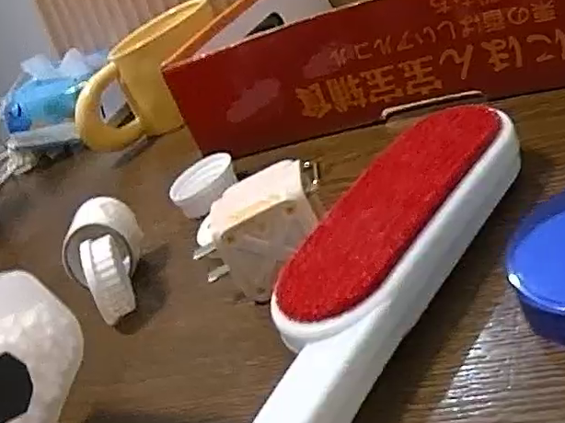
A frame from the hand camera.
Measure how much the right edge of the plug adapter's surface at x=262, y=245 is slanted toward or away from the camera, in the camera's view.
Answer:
Toward the camera by 2°.
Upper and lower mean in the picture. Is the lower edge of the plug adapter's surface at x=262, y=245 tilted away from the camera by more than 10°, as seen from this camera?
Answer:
Yes.
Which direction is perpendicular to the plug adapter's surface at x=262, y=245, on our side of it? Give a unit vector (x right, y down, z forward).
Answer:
(-0.01, 0.48, -0.88)
